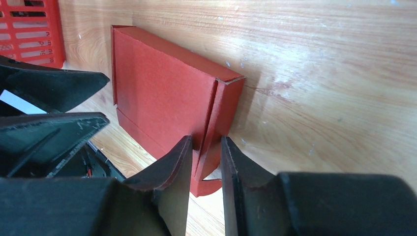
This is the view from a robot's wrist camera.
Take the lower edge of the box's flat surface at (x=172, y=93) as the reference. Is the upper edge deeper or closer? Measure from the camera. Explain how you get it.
Normal (right, down, forward): [-0.66, 0.28, -0.70]
Result: Closer.
